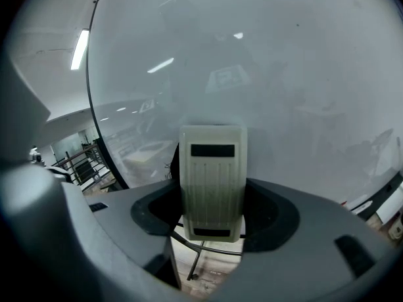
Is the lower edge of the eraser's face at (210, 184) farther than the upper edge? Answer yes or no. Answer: Yes.
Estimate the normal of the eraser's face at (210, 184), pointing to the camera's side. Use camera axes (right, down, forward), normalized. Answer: x=-0.13, y=0.11, z=-0.99
